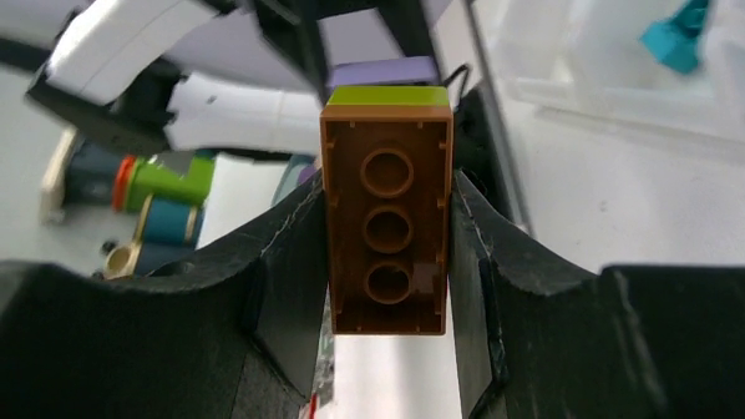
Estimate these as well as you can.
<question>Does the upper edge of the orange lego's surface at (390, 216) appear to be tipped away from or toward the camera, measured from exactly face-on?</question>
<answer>toward the camera</answer>
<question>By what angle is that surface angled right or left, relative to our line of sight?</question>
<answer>3 deg left</answer>
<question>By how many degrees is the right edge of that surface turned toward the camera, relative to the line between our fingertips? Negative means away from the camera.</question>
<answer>0</answer>
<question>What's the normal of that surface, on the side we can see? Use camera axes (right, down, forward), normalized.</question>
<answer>(-0.08, 0.45, -0.89)</answer>
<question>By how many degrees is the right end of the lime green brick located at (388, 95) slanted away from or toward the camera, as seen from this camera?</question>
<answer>2 deg toward the camera</answer>
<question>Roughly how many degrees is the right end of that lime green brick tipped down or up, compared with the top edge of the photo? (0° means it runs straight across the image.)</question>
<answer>0 deg</answer>
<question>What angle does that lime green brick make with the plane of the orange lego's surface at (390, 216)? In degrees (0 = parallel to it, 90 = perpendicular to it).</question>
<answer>1 deg</answer>
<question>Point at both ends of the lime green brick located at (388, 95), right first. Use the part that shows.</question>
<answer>(449, 96) and (328, 95)</answer>
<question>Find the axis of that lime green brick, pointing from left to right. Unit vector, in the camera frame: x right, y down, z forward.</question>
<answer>(1.00, 0.01, -0.07)</answer>
